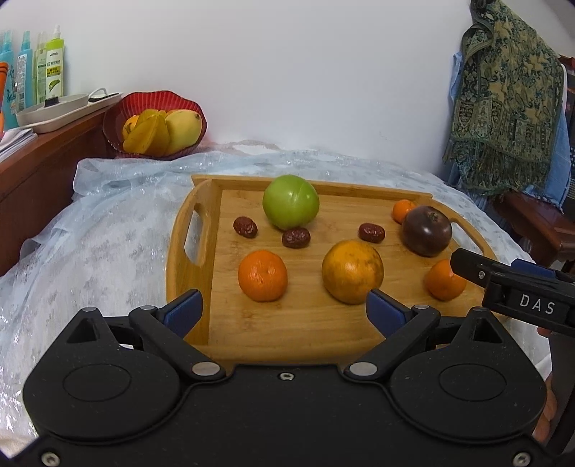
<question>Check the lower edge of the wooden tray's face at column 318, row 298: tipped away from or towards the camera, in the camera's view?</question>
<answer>Towards</answer>
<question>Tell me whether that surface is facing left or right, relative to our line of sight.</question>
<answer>Right</answer>
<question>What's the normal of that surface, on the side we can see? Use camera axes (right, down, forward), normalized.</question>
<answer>x=0.14, y=-0.79, z=-0.60</answer>
